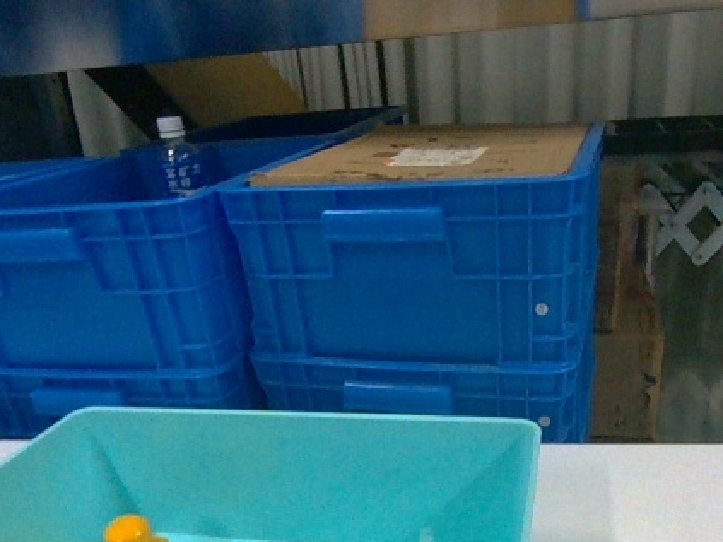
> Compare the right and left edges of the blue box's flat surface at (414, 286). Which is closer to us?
right
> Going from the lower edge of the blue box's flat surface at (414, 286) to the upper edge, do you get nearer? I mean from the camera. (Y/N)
Y
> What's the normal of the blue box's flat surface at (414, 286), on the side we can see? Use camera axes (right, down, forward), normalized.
(-0.31, 0.32, -0.90)
